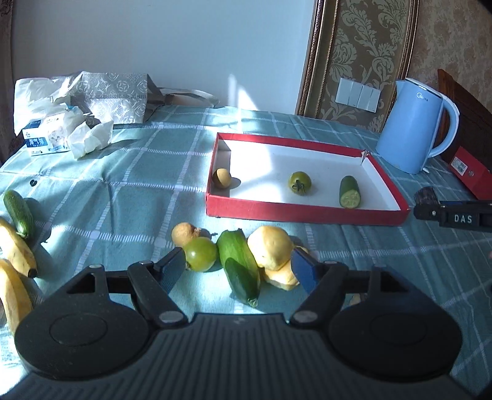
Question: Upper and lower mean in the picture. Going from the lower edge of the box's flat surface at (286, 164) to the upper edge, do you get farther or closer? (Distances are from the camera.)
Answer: Farther.

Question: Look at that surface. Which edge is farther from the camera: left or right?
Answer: Right.

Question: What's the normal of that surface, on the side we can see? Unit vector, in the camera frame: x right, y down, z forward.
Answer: (0.12, -0.75, -0.66)

